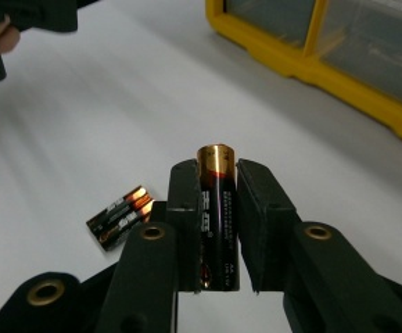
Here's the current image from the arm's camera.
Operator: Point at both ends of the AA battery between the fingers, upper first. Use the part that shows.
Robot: (215,144) and (221,290)
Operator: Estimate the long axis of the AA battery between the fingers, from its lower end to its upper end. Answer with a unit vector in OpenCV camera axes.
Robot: x=-0.02, y=-0.93, z=0.37
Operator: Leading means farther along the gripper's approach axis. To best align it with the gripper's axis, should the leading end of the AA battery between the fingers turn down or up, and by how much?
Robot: turn it down by 50 degrees
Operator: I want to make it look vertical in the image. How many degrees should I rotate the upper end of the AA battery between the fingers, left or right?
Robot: turn it right by 2 degrees
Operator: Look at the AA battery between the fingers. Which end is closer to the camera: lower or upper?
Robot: lower
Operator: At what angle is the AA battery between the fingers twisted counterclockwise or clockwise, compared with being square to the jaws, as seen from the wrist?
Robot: counterclockwise by 1 degree
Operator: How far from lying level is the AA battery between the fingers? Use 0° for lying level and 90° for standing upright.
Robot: 15 degrees
